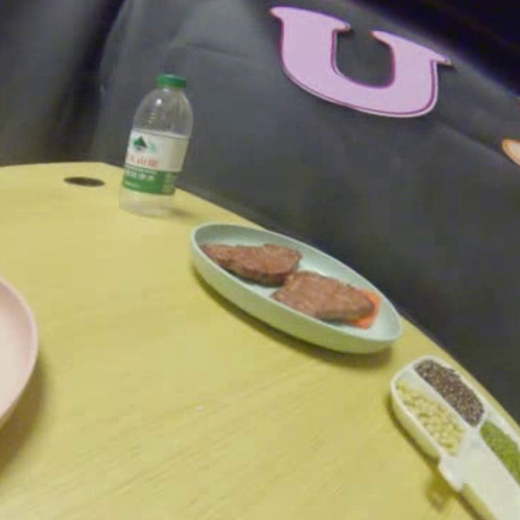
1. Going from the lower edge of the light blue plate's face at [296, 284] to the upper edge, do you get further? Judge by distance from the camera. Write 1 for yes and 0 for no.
1
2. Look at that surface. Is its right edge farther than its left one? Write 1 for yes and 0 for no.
1
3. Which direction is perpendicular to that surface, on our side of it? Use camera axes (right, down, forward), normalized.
x=0.31, y=-0.88, z=-0.37
